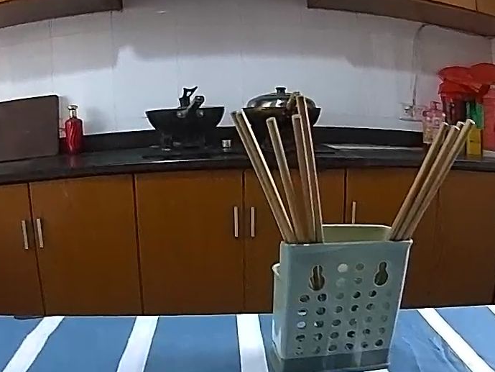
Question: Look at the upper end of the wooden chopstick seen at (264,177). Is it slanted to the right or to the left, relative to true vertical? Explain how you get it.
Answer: Ends: upper (236,110); lower (291,244)
Axis, lower to upper (right, down, forward): x=-0.38, y=-0.90, z=-0.22
Up: x=0.00, y=-0.99, z=-0.13
Result: to the left

